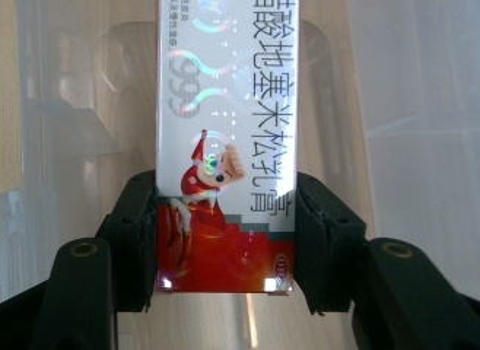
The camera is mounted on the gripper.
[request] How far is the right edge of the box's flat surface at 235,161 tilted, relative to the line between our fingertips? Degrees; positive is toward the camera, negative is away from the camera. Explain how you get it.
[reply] Normal (right, down, forward): [0.15, 0.02, -0.99]
Line between the fingertips: [0.99, 0.01, 0.15]
Result: 0
